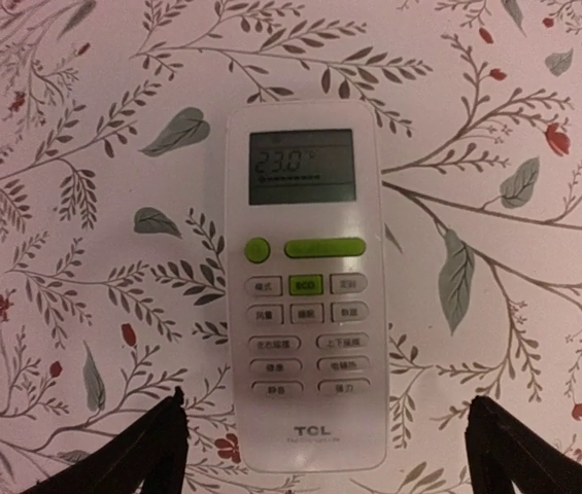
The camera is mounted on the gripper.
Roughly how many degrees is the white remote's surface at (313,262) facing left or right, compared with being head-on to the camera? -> 0 degrees.
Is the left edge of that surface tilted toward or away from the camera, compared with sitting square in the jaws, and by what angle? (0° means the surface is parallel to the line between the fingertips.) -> 2 degrees toward the camera.
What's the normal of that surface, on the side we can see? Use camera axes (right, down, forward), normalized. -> x=-0.06, y=-0.07, z=-1.00
